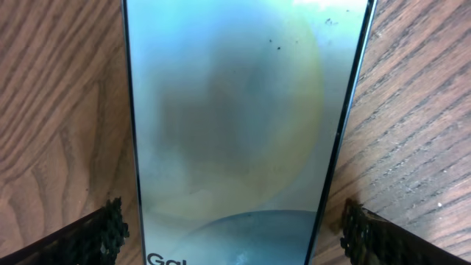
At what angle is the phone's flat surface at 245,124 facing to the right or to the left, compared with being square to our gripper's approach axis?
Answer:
9° to the left
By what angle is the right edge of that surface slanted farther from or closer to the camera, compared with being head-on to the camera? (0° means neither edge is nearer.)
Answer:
8° closer to the camera
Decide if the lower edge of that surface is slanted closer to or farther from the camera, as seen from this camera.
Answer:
Farther from the camera
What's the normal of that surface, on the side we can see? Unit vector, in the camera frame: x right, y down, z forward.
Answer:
[-0.16, 0.37, -0.91]
